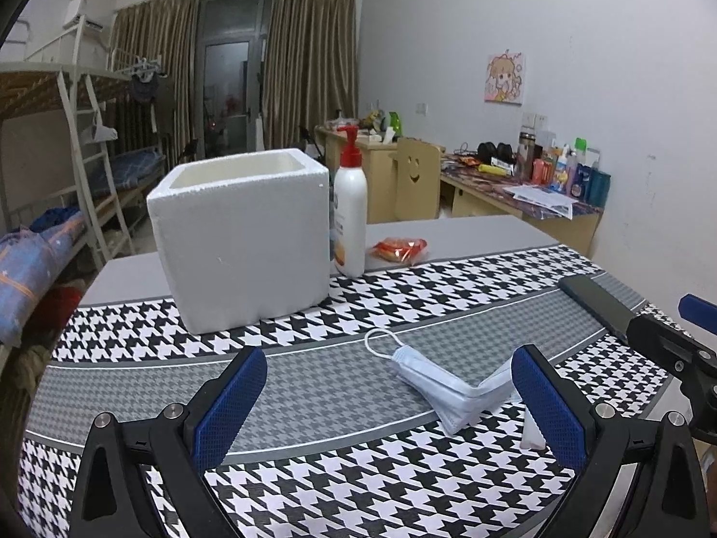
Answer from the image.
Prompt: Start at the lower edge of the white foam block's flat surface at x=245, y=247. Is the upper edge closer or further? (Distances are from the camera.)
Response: closer

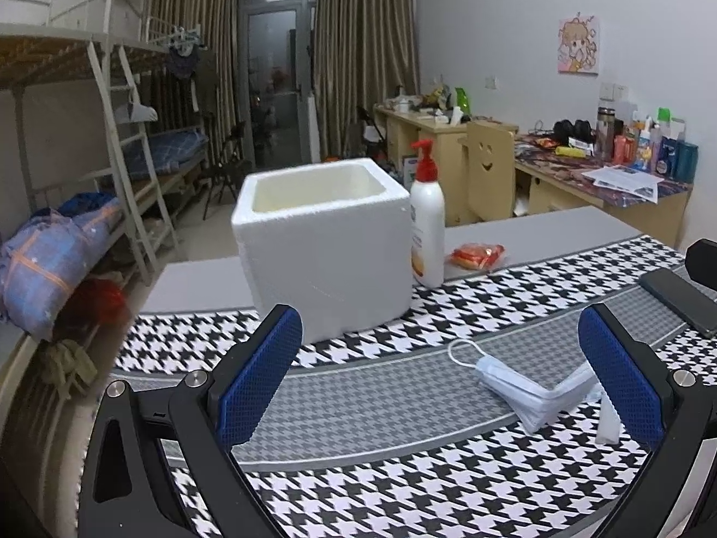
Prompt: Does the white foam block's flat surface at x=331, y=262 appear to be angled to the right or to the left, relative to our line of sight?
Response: right

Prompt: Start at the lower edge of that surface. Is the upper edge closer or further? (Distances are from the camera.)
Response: closer

